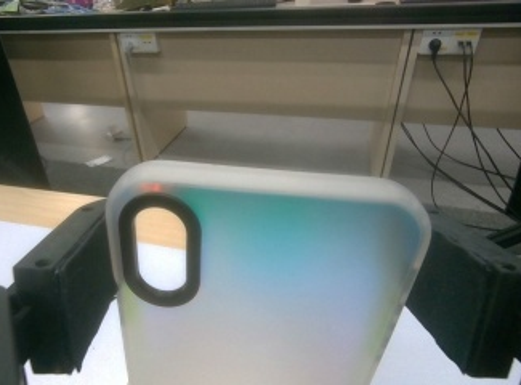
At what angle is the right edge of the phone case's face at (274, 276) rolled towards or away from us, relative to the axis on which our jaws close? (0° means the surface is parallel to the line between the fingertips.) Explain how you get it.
Normal (right, down, forward): [0.04, 0.44, -0.90]
Line between the fingertips: [0.99, 0.01, 0.12]
Result: 4 deg towards us.

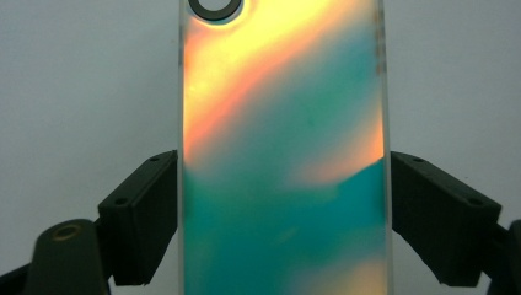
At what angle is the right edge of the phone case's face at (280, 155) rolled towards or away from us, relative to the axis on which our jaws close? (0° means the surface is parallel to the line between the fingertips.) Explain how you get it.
Normal (right, down, forward): [0.01, -0.07, -1.00]
Line between the fingertips: [1.00, 0.00, 0.00]
Result: 1 deg away from us.

